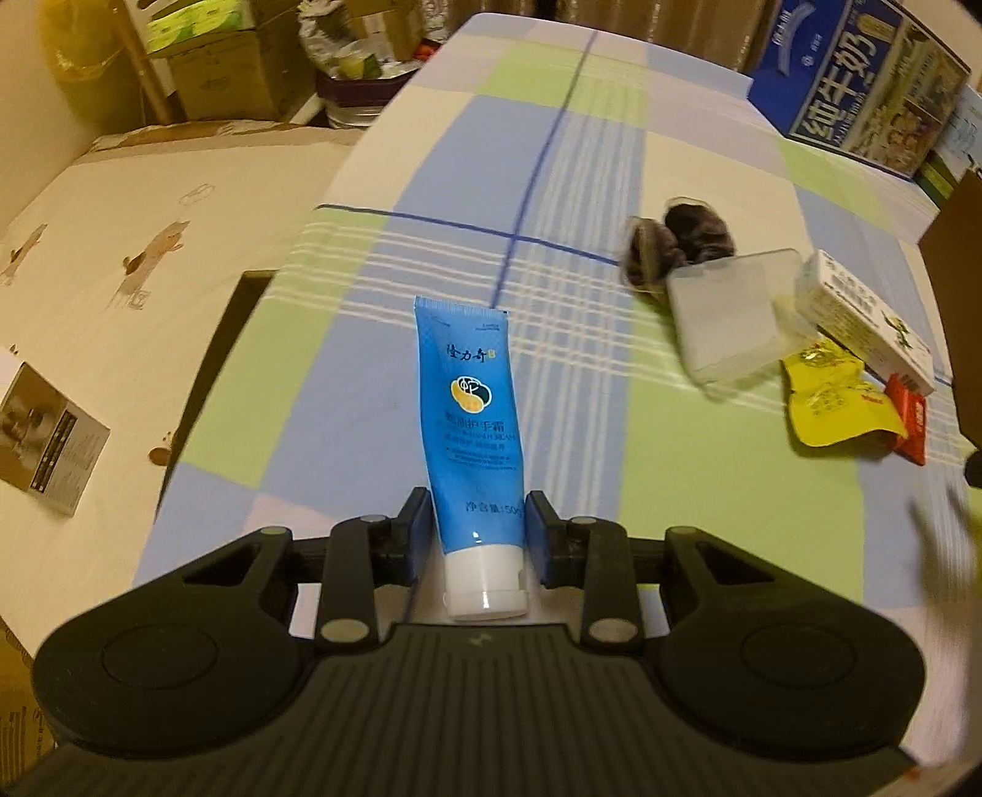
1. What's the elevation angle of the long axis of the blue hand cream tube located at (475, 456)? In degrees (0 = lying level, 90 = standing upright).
5°
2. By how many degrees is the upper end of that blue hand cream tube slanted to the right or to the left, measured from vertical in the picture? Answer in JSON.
{"direction": "left", "degrees": 5}
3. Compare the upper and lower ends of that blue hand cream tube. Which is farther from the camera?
the upper end
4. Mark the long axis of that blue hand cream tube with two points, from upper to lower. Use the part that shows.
(460, 292) and (491, 618)
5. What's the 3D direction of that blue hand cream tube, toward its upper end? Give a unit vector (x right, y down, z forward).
x=-0.10, y=-0.93, z=0.35
